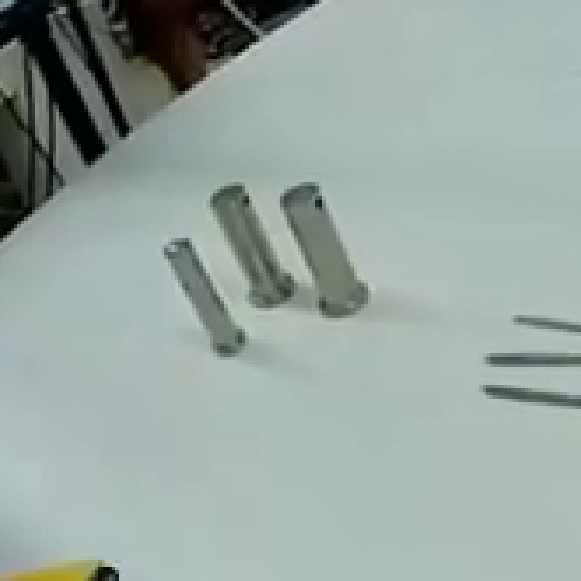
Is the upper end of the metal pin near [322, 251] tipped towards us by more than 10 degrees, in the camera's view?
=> yes
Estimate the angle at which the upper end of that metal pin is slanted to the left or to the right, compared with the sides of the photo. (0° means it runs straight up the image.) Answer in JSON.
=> {"direction": "left", "degrees": 23}
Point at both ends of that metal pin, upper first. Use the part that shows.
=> [296, 187] and [350, 314]
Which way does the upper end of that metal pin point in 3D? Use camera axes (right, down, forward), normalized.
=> [-0.37, -0.78, -0.51]
